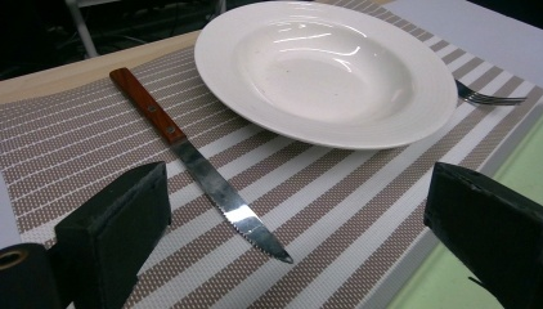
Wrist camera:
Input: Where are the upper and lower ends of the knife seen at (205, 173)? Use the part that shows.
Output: (117, 68) and (286, 268)
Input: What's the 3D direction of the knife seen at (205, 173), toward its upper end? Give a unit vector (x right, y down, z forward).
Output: [-0.66, -0.65, 0.39]
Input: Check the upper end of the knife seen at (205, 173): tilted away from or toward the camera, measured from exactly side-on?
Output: Away
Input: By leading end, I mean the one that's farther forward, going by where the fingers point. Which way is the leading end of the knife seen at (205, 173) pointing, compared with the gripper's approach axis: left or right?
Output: Left
